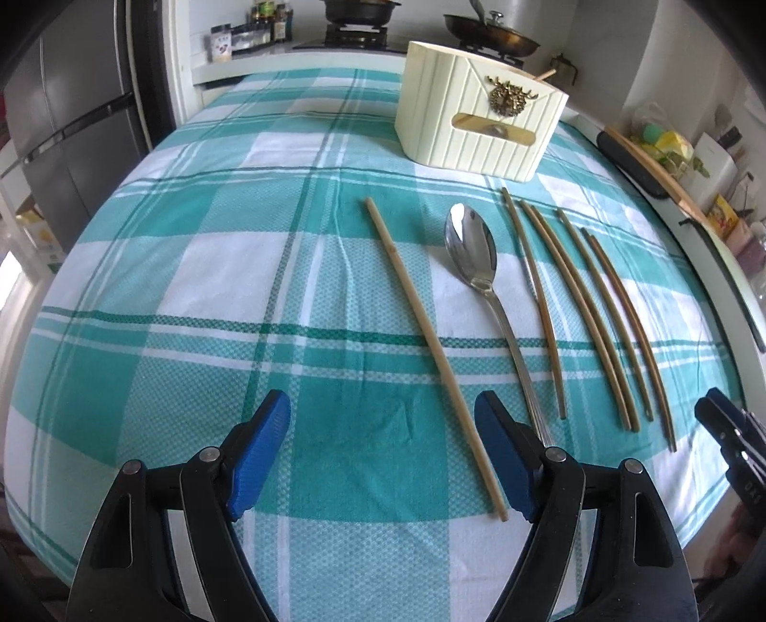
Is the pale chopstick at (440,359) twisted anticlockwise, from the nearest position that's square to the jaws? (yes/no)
yes
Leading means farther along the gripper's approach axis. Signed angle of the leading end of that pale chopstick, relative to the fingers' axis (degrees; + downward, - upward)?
-44
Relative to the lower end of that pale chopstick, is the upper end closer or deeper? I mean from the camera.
deeper
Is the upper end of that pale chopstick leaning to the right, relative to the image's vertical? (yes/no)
no
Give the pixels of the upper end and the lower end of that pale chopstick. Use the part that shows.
(366,198) and (504,521)
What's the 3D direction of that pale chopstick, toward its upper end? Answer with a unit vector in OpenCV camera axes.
[-0.31, -0.81, 0.49]
